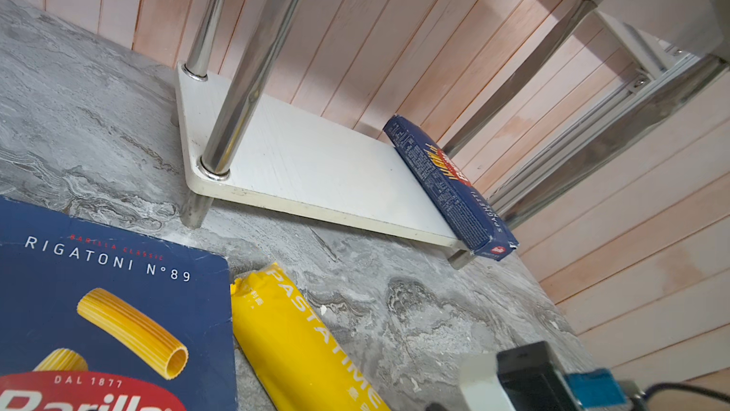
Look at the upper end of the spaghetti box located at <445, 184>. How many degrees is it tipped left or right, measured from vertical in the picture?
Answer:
left by 38°
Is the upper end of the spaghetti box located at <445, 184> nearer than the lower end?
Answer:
no
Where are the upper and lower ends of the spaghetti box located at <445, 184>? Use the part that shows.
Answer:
<392, 117> and <503, 258>
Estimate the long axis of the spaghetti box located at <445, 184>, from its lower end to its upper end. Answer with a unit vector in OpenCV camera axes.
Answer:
[-0.42, -0.72, 0.55]
